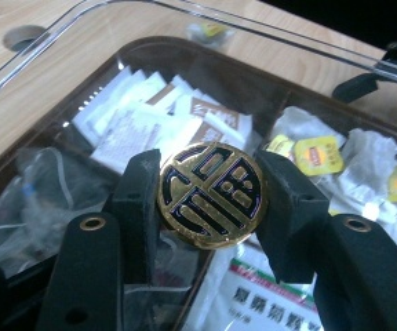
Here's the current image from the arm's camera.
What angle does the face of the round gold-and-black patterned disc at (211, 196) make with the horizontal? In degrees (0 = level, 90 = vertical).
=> 14°
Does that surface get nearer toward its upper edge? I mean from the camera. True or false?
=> false
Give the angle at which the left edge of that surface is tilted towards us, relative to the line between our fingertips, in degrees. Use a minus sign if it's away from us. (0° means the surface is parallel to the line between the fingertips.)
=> -2
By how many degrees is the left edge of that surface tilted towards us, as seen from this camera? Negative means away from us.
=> 4
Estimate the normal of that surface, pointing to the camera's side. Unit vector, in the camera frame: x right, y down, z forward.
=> [0.03, -0.35, -0.93]
